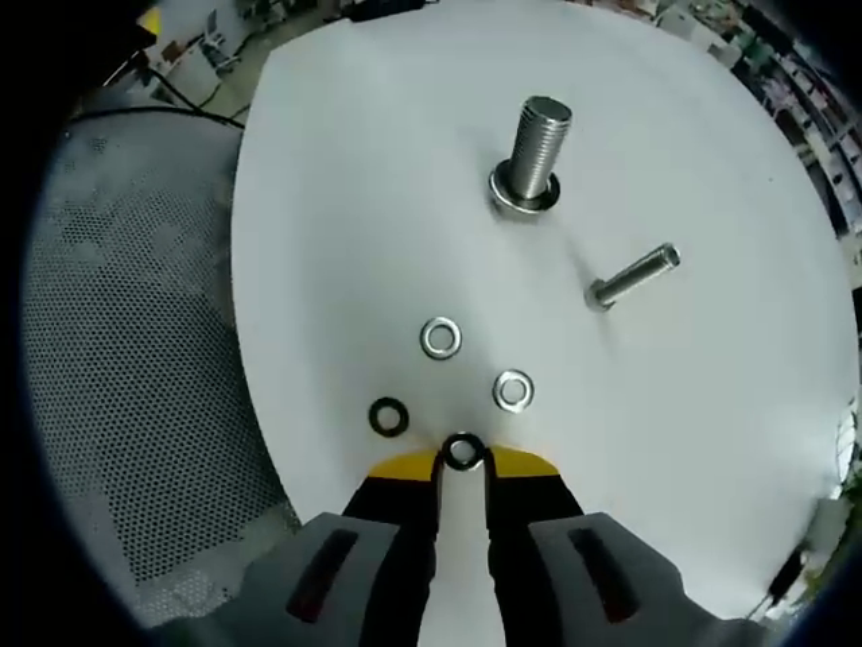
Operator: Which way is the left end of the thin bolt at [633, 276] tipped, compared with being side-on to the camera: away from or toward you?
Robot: Away
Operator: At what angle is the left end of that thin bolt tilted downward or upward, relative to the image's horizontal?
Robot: Down by 30°
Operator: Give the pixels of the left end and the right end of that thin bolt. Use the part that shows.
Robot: [588, 302] and [676, 250]
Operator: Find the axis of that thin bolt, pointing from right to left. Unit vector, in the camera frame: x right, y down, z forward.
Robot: [0.09, 0.16, 0.98]
